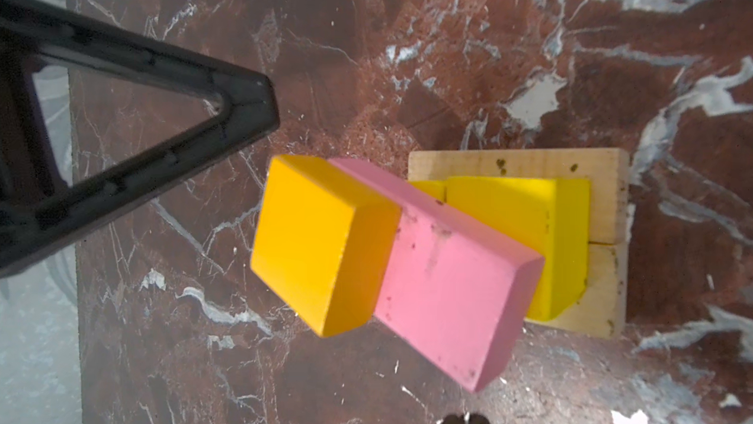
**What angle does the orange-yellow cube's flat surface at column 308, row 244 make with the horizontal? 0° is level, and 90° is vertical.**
1 degree

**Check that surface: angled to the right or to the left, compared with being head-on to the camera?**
to the left

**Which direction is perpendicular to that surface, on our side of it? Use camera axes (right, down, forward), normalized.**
[-0.71, 0.03, -0.70]

